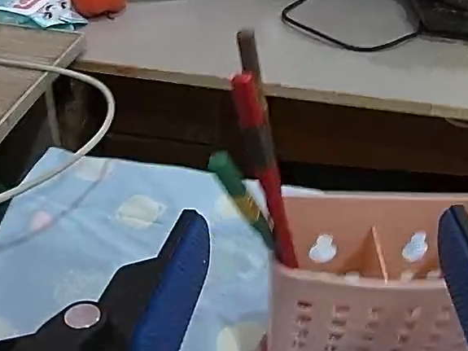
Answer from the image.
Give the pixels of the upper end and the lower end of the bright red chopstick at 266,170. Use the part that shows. 241,72 and 292,268
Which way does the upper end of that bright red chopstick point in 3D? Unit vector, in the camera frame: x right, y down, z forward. [-0.23, -0.75, -0.62]
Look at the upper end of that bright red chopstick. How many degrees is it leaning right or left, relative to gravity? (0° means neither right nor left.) Left by 15 degrees.
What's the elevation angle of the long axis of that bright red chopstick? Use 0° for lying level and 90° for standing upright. 75 degrees.
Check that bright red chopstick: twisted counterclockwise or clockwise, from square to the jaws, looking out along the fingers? Counterclockwise.
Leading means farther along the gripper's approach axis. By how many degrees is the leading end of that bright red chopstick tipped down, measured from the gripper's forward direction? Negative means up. 75
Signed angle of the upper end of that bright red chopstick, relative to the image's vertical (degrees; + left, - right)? 15
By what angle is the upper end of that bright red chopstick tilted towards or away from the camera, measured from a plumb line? 0 degrees.
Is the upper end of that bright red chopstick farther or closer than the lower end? Closer.
